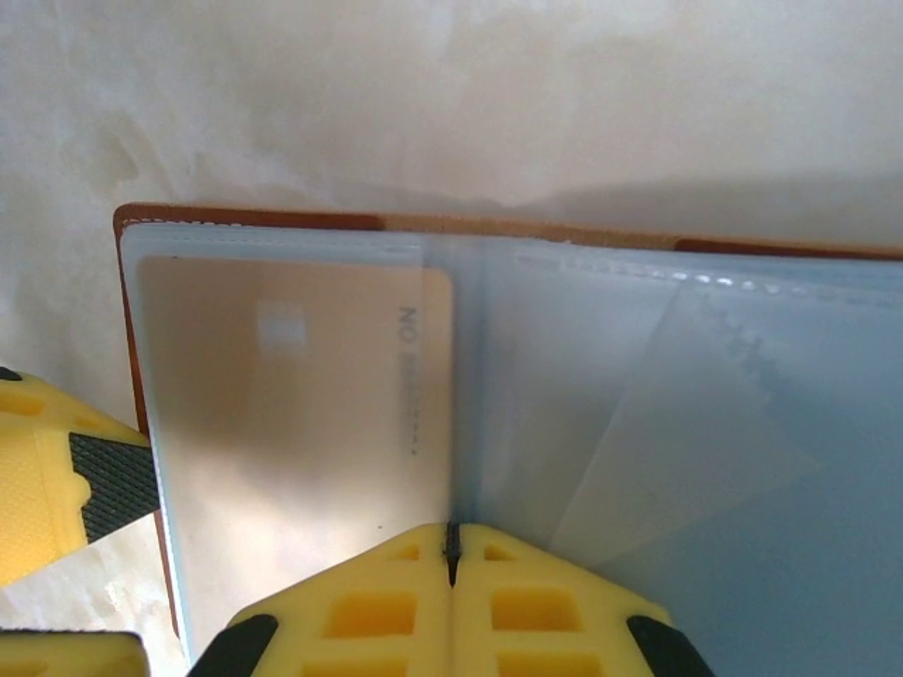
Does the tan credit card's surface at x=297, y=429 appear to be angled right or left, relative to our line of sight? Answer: left
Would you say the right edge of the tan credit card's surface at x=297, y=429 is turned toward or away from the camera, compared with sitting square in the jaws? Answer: toward
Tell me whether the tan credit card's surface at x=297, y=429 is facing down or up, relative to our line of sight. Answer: down
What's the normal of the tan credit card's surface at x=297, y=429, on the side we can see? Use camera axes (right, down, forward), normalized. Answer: (-0.31, 0.24, -0.92)
